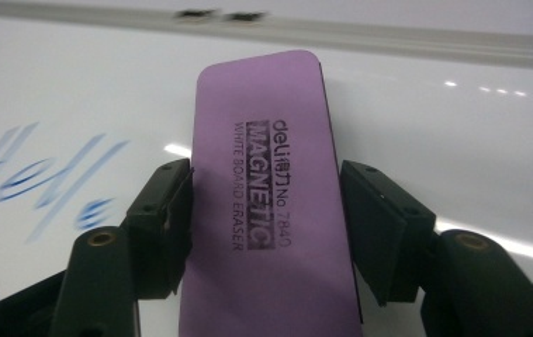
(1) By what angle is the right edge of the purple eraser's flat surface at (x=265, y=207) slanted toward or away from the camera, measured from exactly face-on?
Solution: Toward by 6 deg
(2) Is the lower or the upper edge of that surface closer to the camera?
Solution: Lower
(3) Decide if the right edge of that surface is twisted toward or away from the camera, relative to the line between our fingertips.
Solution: Toward
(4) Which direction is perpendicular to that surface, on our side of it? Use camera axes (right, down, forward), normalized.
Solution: (-0.10, -0.38, -0.92)
